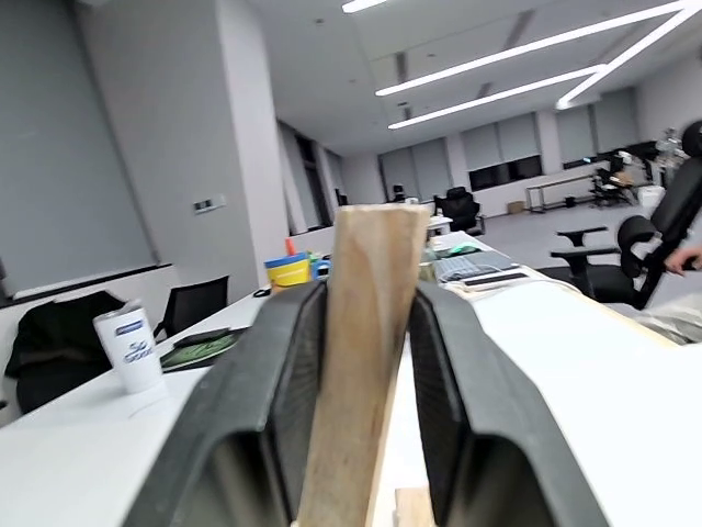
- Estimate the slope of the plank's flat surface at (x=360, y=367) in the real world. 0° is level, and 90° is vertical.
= 89°
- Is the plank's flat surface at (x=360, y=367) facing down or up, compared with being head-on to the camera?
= down
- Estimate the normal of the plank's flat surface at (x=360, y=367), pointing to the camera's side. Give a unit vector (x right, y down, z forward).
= x=-0.07, y=0.13, z=-0.99
